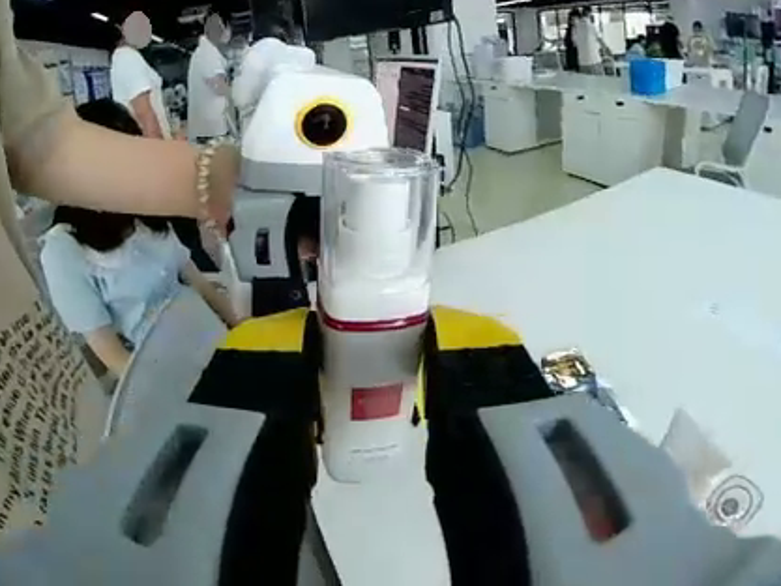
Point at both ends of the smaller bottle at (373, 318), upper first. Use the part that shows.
(384, 149) and (361, 483)
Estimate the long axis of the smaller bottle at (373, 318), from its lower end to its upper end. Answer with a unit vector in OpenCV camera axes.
[0.07, -0.89, -0.45]
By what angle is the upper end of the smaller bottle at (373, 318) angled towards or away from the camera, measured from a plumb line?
Away by 6°.
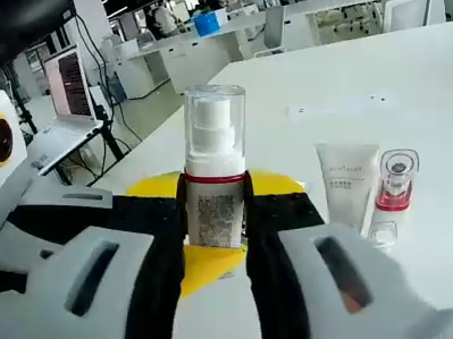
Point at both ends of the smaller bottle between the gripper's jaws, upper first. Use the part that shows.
(215, 85) and (212, 248)
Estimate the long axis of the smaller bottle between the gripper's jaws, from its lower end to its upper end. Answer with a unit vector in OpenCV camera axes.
[0.03, -0.93, -0.36]
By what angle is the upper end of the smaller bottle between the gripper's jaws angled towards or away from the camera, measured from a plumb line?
Away by 13°.
